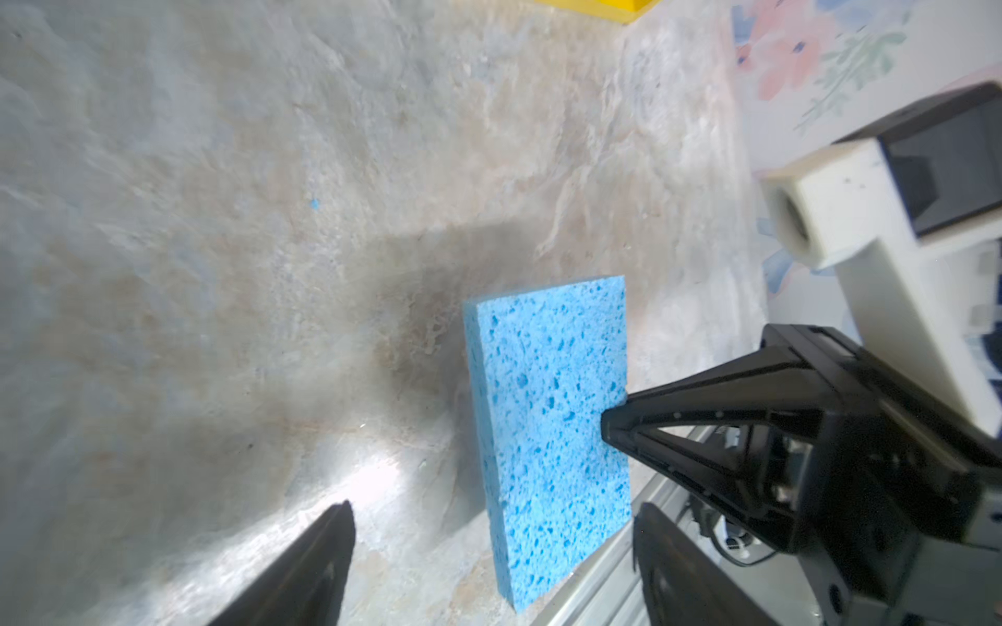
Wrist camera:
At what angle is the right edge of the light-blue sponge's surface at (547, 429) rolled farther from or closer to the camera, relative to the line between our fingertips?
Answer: farther by 32°
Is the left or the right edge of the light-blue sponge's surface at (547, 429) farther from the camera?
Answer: right
